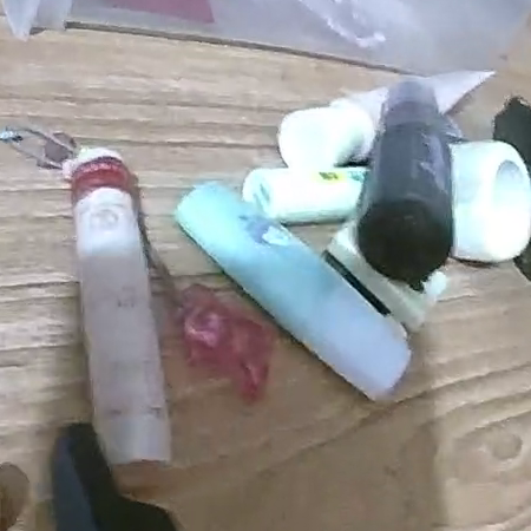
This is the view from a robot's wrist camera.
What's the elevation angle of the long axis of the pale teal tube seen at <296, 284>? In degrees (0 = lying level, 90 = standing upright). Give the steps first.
Ends: right <400, 381>; left <187, 191>
Axis, left to right (right, down, forward): x=0.76, y=0.64, z=-0.08
Up: x=0.46, y=-0.62, z=-0.64
Result: 0 deg.
